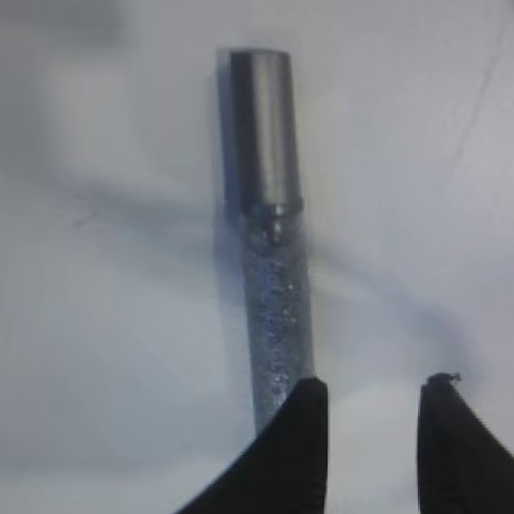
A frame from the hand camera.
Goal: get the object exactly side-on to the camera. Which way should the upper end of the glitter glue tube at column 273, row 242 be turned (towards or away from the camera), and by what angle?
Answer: Turn it away from the camera by 17 degrees
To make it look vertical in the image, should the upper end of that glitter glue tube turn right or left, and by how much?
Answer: Turn it right by 4 degrees
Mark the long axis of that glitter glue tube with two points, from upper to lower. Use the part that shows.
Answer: column 259, row 50 and column 285, row 428
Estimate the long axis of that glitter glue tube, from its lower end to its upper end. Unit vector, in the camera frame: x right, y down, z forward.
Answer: x=-0.07, y=-0.96, z=-0.29
